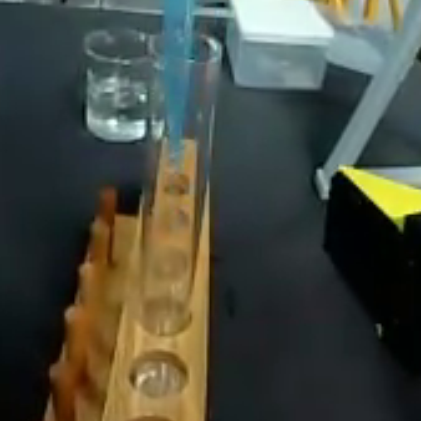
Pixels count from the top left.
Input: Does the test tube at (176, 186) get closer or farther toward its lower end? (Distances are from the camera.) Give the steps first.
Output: Ends: lower (160, 335); upper (188, 34)
Axis, upper to lower (right, down, forward): (-0.10, 0.74, 0.66)
Result: Farther
